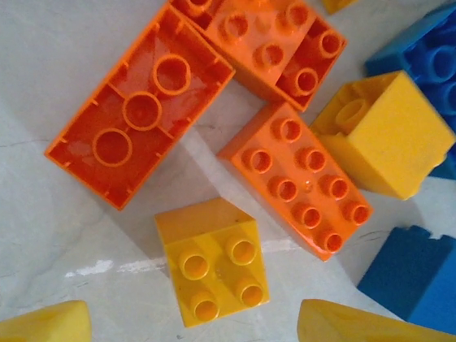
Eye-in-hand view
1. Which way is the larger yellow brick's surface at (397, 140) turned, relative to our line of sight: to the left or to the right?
right
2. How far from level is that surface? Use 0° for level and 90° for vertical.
1°
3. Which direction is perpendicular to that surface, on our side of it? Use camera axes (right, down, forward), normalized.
(0.31, 0.12, -0.94)
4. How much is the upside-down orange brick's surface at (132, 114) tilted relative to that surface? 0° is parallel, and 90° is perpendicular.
2°
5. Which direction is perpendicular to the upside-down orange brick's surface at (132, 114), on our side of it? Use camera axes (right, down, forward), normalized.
(0.33, 0.09, -0.94)
